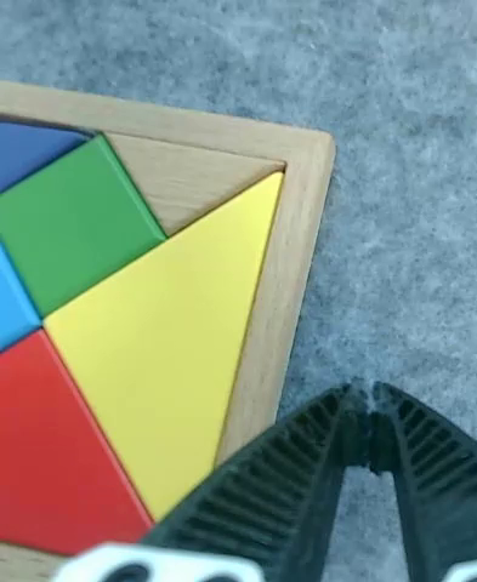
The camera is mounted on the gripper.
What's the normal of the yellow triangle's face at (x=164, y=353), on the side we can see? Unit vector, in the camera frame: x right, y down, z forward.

x=-0.28, y=-0.19, z=-0.94

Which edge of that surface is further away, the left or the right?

Left.

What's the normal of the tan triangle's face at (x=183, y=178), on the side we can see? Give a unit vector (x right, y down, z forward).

x=-0.29, y=-0.21, z=-0.94

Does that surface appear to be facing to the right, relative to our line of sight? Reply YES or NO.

NO

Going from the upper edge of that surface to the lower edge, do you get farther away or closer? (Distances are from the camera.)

Closer.

